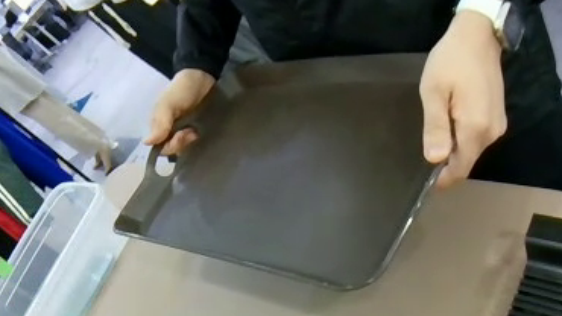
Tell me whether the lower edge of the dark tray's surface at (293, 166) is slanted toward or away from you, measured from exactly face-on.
toward

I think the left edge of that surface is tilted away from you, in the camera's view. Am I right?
yes

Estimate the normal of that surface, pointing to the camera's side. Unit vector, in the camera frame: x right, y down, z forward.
x=-0.58, y=-0.59, z=-0.56

